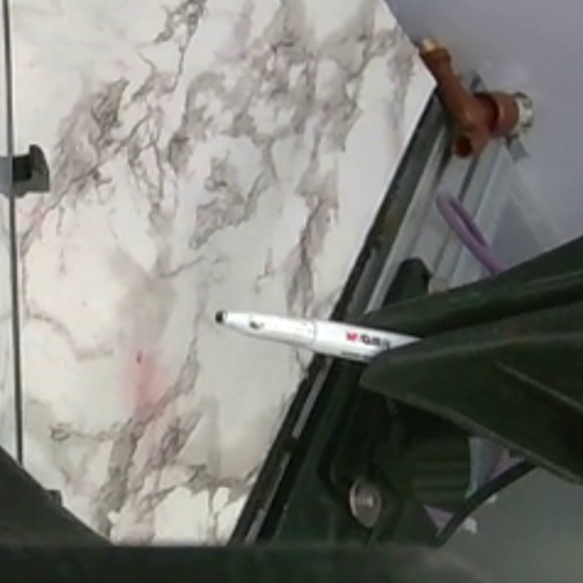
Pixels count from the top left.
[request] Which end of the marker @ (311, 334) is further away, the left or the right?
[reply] The right end.
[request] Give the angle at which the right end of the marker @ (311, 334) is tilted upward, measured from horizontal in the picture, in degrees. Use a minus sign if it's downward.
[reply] -9
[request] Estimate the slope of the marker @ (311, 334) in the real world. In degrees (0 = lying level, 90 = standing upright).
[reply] 28°.
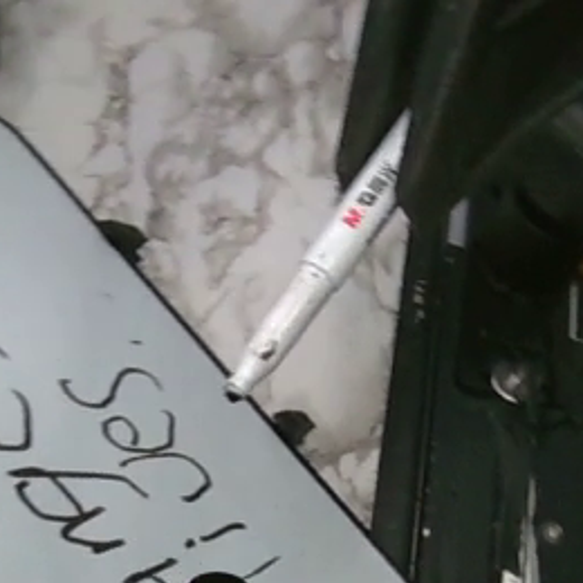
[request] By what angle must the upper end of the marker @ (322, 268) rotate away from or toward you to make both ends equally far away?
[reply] Turn it 18° toward me.
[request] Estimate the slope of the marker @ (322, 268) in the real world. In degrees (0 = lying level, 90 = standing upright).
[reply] 22°.
